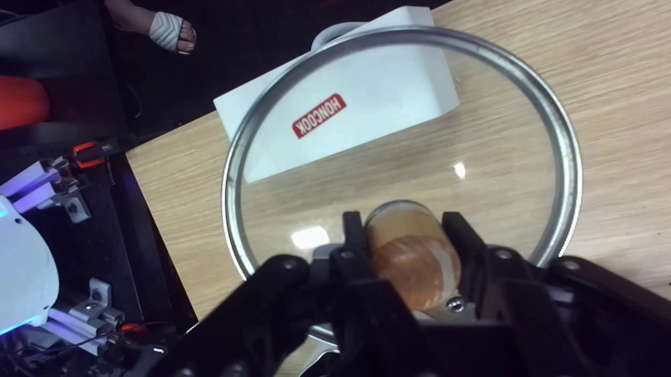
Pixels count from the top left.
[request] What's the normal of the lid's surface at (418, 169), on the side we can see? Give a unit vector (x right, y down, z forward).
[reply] [-0.37, 0.24, -0.90]
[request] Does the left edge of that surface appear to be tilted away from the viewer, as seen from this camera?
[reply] Yes
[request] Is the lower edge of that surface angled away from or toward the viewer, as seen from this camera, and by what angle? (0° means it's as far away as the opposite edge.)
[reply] 12 deg away from the viewer
